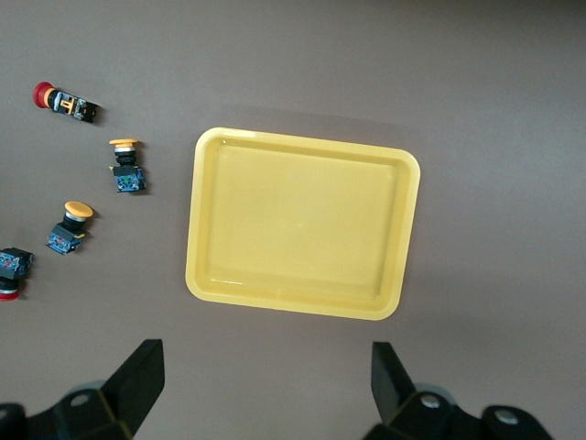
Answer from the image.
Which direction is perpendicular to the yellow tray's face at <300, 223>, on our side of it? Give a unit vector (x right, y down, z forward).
[-0.01, 0.14, -0.99]
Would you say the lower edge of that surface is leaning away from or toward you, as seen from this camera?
away
